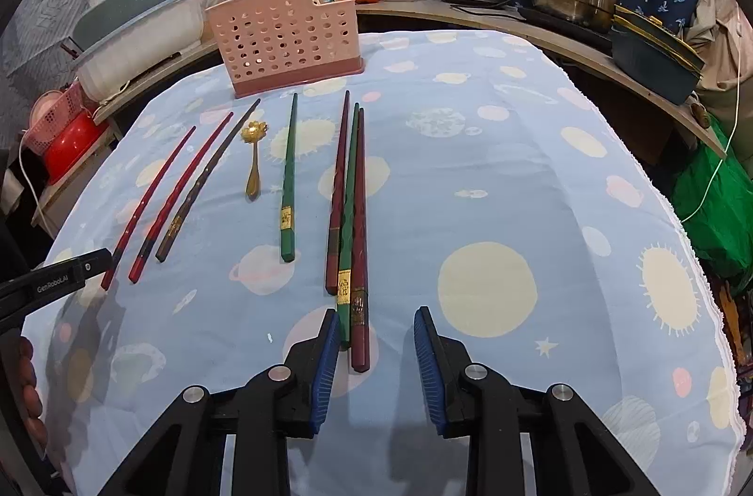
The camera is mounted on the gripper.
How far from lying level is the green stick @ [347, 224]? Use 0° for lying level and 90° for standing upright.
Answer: 2 degrees
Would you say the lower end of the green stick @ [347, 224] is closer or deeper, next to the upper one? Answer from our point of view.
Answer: Closer
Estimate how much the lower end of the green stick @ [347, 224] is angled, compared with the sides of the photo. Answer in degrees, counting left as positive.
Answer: 3
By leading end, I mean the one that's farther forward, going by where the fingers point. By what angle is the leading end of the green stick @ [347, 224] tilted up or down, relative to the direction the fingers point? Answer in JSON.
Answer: {"direction": "up", "degrees": 37}
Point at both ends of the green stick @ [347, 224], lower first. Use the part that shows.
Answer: [342, 346] and [356, 102]
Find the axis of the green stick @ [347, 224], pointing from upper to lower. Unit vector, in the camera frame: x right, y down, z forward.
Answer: (0.02, 0.79, -0.61)
